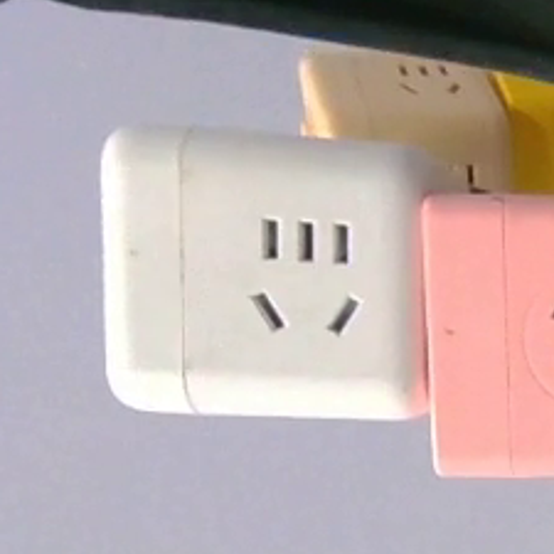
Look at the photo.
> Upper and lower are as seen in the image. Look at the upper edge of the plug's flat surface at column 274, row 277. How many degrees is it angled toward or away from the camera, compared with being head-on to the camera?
3 degrees away
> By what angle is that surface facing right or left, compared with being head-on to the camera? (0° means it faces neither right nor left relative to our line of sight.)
21 degrees left
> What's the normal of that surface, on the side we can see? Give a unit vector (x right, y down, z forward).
x=-0.35, y=-0.04, z=-0.93
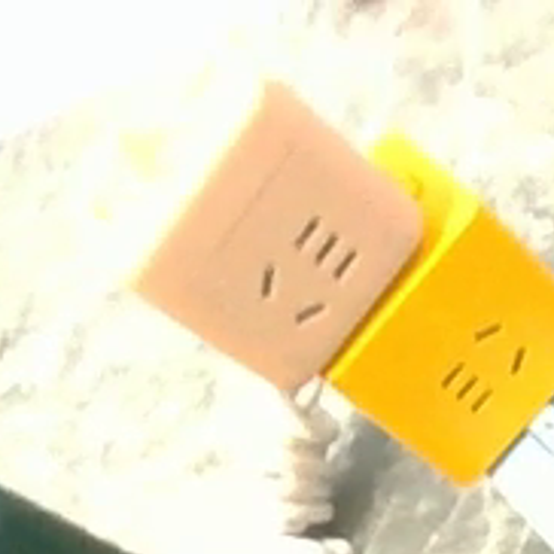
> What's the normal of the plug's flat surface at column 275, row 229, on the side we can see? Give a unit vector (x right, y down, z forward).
x=0.34, y=0.33, z=-0.88
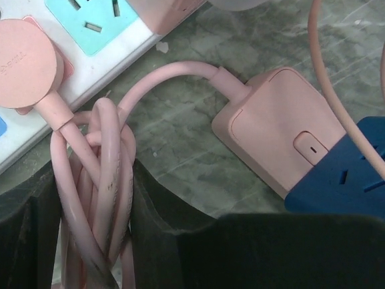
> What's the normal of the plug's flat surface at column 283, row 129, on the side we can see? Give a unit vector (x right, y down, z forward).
x=0.16, y=0.08, z=-0.98
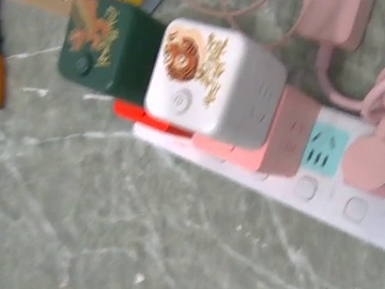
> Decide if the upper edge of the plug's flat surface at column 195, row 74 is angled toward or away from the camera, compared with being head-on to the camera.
away
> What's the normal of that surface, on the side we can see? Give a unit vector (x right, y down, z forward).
x=-0.55, y=-0.14, z=-0.82
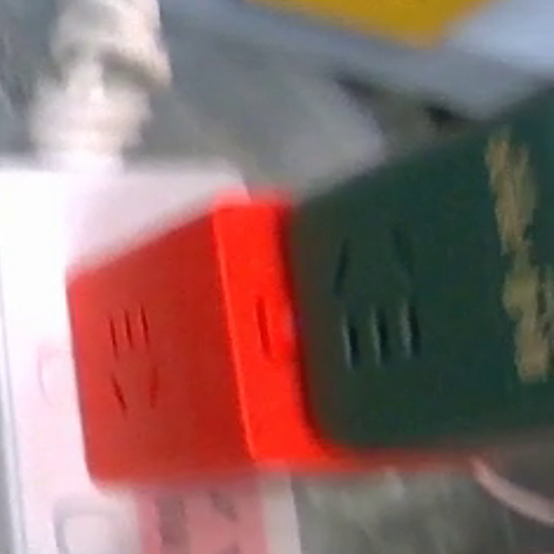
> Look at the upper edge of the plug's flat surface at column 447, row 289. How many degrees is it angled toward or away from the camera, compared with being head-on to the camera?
3 degrees away
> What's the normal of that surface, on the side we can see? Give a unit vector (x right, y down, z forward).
x=-0.71, y=-0.05, z=-0.71
